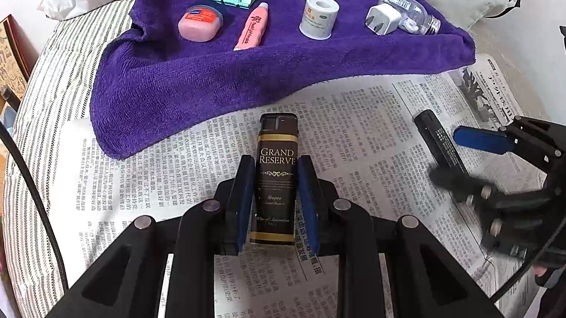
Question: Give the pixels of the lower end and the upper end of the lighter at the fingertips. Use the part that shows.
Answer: (x=275, y=245) and (x=278, y=112)

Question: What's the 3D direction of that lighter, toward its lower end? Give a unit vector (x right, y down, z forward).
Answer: (-0.01, 0.96, -0.29)

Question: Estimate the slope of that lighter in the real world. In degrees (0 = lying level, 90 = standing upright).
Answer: 4°.

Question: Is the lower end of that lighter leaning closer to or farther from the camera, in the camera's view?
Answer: Closer.

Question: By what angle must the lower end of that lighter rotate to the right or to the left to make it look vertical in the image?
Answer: Turn it right by 1°.

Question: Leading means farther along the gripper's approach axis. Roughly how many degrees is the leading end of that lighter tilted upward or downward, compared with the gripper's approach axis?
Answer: Up by 44°.

